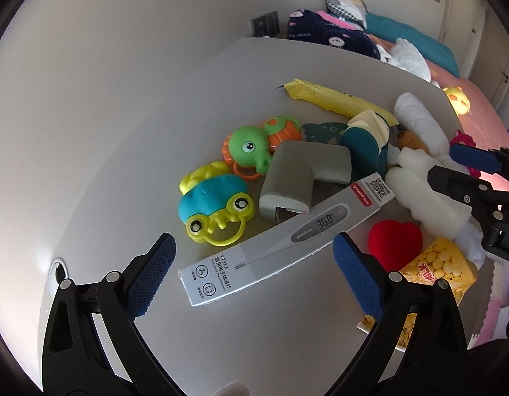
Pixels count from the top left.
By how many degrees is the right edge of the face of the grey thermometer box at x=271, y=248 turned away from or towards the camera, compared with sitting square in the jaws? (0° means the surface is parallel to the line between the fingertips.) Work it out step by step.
Normal (right, down, forward): (-0.08, -0.42, -0.90)
Line between the fingertips: (1.00, 0.01, 0.01)
Result: towards the camera by 5 degrees
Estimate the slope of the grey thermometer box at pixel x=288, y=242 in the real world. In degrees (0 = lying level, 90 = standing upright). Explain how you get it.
Ends: left x=184, y=290; right x=385, y=180
Axis, right to left (right, down, forward): (-0.89, 0.43, -0.12)
Up: (-0.10, -0.44, -0.89)
Result: 1 degree
